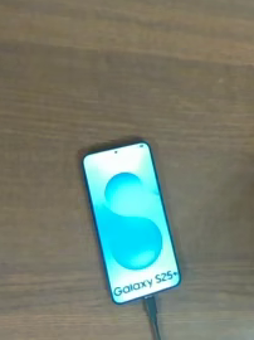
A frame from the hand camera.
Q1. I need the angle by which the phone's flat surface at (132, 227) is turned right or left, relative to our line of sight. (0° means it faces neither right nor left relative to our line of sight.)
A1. 7° right

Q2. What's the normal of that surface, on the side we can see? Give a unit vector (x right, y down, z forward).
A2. (0.11, -0.03, -0.99)

